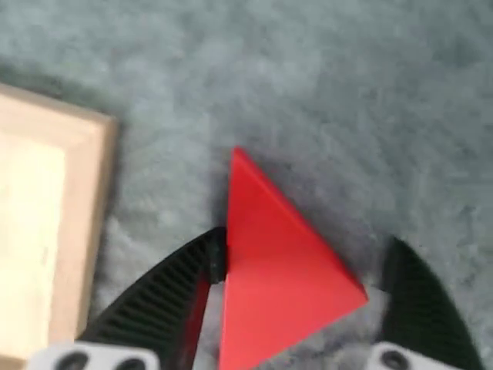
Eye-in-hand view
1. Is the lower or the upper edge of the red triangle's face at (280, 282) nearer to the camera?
the upper edge
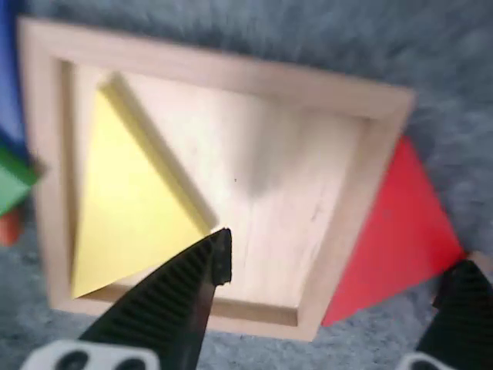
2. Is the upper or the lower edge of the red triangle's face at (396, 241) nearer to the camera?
the upper edge
